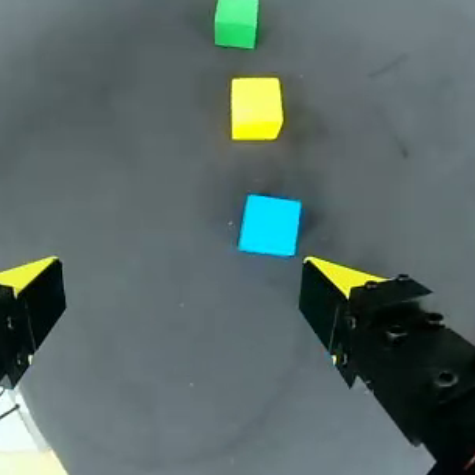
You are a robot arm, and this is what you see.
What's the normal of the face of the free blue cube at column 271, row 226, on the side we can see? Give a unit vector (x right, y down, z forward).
[0.02, -0.04, -1.00]
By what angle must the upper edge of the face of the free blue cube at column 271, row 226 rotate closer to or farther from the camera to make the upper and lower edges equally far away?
Turn it closer to the camera by 4°
